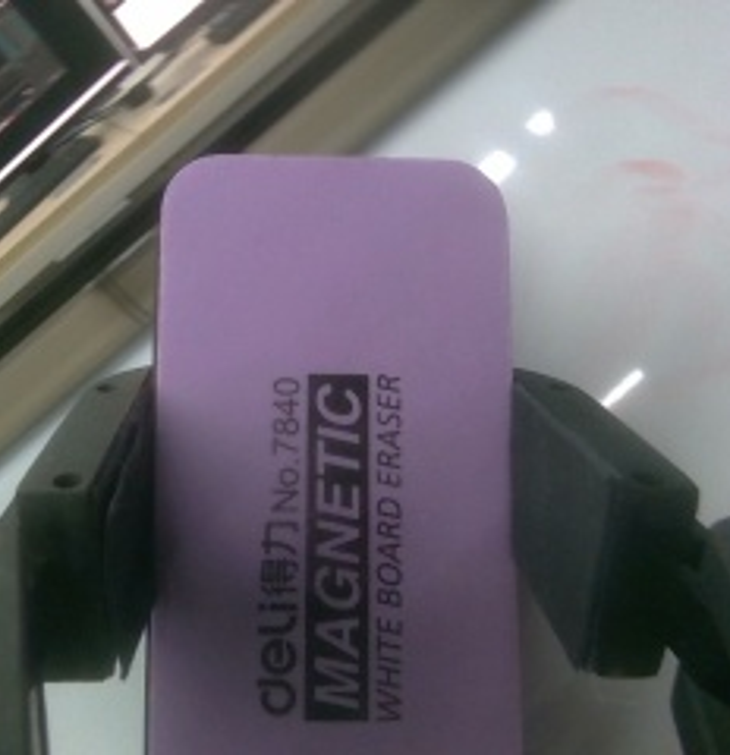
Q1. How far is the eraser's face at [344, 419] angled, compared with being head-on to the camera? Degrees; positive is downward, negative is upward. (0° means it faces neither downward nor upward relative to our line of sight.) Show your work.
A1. Normal (right, down, forward): (0.06, -0.07, -1.00)
Result: 0

